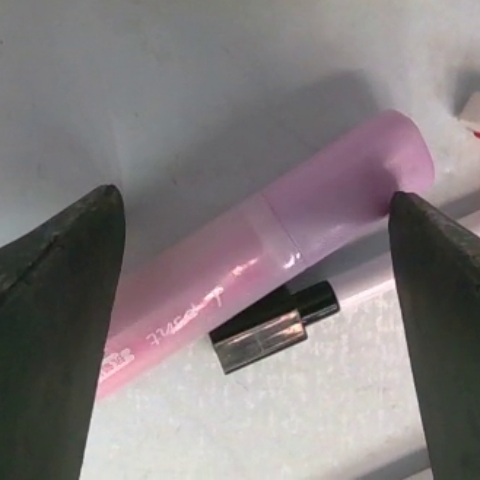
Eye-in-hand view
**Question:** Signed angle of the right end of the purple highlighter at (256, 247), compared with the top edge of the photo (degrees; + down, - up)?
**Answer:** -35

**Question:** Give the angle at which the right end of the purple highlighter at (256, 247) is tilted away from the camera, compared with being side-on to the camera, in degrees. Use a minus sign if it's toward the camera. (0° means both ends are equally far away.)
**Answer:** 0

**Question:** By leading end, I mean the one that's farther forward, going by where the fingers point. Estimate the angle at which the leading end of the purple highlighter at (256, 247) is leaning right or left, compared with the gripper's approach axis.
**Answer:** 59 degrees right

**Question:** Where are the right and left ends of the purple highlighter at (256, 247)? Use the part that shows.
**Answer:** (419, 131) and (82, 370)

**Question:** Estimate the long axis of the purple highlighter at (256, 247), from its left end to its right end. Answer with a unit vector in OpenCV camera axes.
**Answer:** (0.82, -0.57, -0.01)

